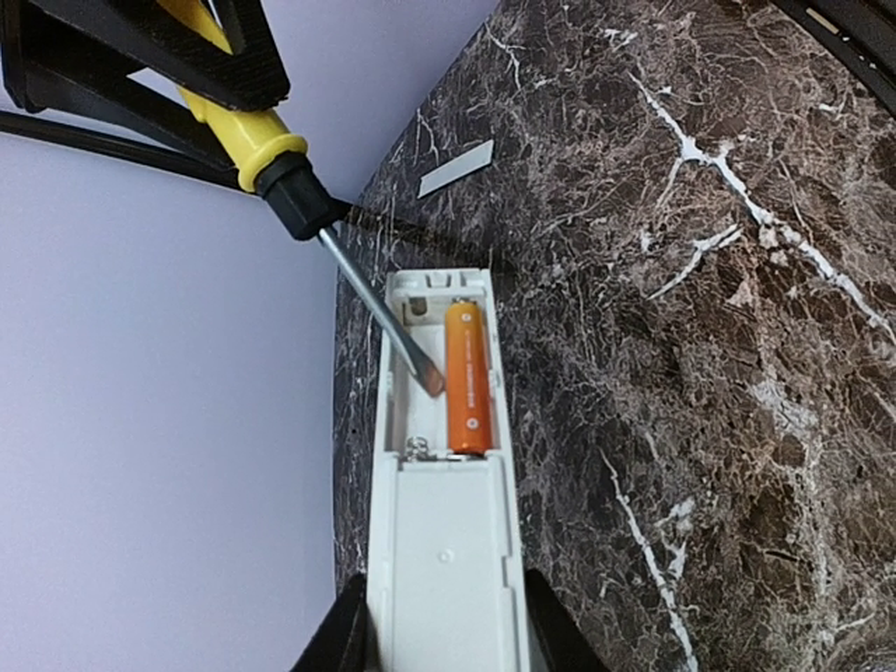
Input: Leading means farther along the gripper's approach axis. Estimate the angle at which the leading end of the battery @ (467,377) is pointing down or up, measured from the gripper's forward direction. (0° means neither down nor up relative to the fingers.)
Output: up by 26 degrees
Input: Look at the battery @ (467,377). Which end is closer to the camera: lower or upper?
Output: lower
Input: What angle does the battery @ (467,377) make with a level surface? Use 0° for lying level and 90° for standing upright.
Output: 8 degrees
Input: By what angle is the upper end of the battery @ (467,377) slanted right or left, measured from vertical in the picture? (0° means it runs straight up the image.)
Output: left by 4 degrees
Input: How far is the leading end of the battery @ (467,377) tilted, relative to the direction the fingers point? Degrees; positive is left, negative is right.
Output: 1
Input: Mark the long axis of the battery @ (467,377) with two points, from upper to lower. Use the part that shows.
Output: (461,299) and (471,454)
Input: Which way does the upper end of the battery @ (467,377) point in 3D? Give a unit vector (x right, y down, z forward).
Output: (-0.03, -0.77, 0.64)
